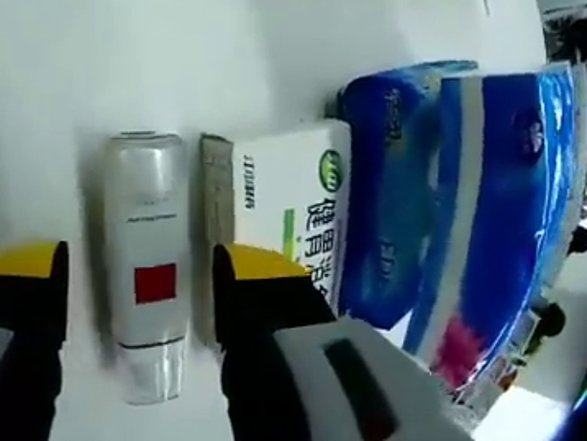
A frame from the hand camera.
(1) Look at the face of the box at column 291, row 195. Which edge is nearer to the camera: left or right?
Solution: left
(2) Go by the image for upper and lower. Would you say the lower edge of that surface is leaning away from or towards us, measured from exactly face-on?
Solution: away
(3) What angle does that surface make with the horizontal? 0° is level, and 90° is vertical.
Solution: 1 deg
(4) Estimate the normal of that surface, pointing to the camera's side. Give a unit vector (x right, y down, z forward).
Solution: (0.61, 0.28, -0.74)
